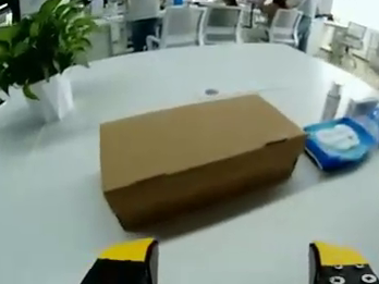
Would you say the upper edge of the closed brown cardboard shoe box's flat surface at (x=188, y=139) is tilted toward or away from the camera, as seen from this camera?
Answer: away
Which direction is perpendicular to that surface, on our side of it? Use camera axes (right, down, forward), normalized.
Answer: [-0.05, -0.79, -0.61]
